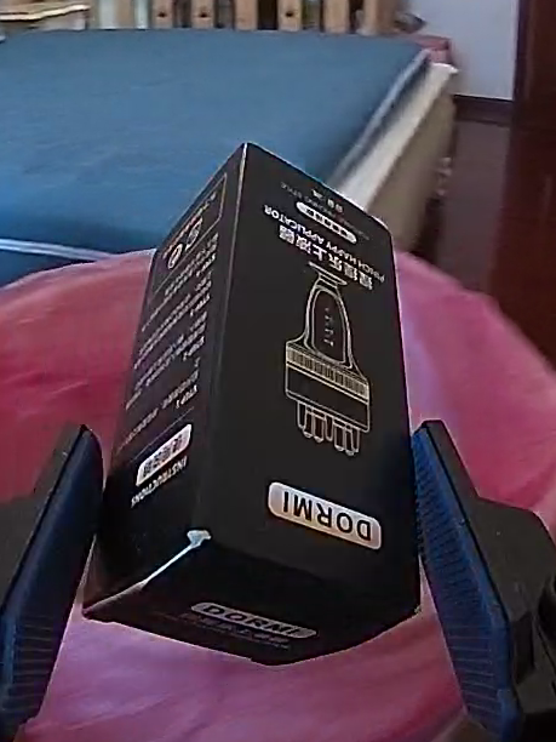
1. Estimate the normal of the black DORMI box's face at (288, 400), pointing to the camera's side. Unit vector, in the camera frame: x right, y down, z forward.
(0.59, -0.46, -0.66)
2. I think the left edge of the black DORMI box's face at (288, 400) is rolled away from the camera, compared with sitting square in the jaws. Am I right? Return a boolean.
false
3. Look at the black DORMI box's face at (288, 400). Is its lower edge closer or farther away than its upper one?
closer
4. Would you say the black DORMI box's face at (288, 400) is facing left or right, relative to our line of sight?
right
